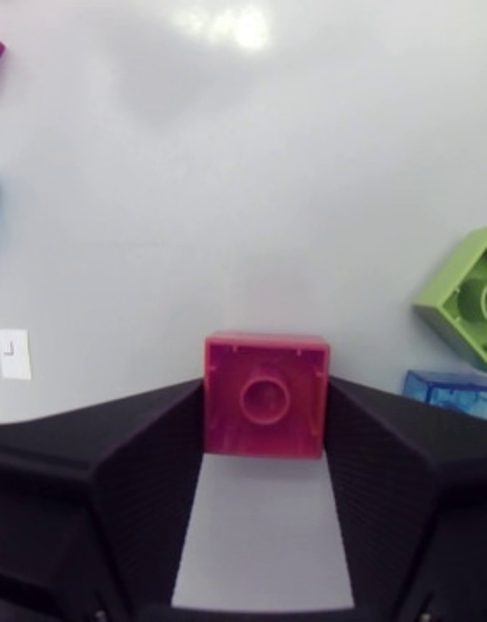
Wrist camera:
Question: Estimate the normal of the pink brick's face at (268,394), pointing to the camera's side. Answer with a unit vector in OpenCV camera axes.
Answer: x=-0.08, y=0.04, z=-1.00

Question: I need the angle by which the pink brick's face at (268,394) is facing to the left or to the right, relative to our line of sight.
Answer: 1° left.

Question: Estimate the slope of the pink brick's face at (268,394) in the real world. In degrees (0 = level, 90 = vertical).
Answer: 1°.

